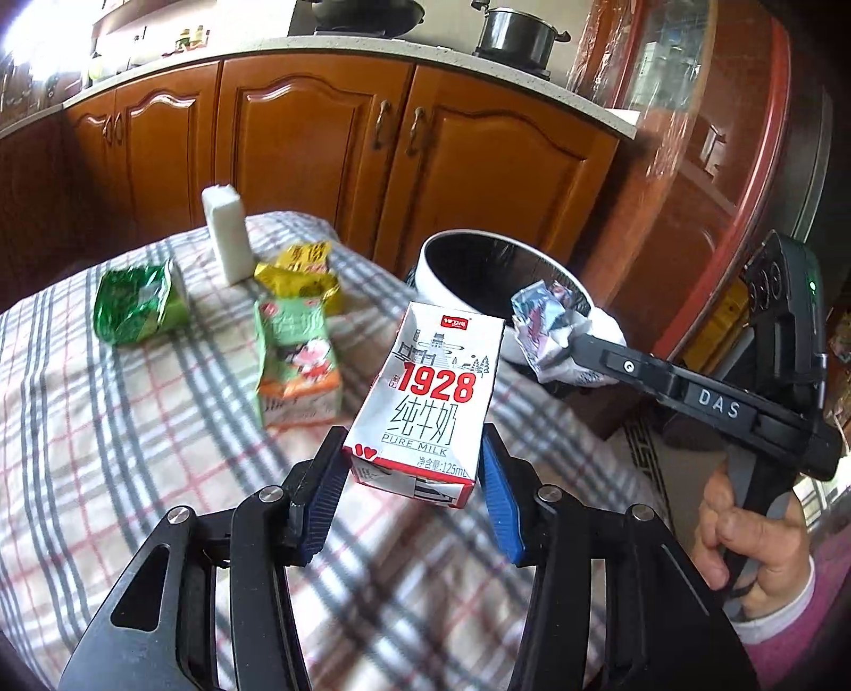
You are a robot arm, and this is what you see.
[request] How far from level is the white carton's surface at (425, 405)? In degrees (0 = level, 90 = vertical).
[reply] 14 deg.
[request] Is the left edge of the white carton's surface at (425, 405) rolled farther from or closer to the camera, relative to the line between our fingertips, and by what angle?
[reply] Farther from the camera by 3 deg.
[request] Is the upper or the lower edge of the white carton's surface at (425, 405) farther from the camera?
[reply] The upper edge.
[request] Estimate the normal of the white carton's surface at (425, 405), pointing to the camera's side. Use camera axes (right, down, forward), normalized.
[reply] (-0.01, -0.71, -0.70)
